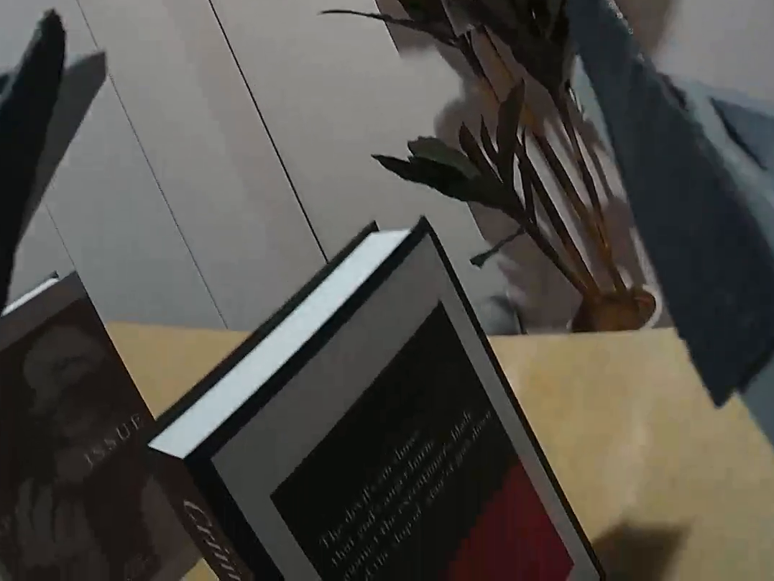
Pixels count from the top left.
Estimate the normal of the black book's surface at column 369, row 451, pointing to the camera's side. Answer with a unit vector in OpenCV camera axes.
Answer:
x=0.72, y=-0.01, z=-0.70
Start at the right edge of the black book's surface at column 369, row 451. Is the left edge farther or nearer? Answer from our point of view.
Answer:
Nearer
